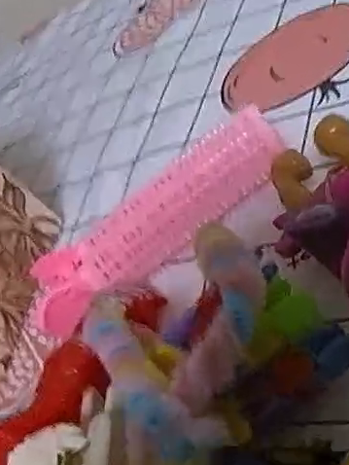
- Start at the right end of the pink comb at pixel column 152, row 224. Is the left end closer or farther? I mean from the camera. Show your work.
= Ends: left column 31, row 319; right column 281, row 137
Axis, right to left (right, down, forward): [-0.81, 0.56, 0.18]
Result: Farther
